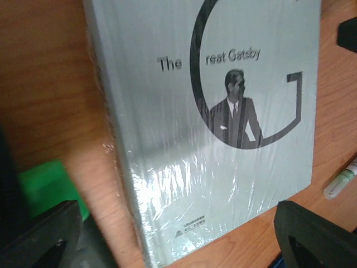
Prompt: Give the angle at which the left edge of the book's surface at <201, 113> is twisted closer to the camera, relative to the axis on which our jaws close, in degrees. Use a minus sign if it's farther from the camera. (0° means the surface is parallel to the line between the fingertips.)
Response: 28

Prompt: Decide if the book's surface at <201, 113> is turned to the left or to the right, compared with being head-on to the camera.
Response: To the right.

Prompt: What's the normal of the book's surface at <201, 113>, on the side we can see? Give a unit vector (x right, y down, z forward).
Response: x=0.47, y=0.19, z=-0.86

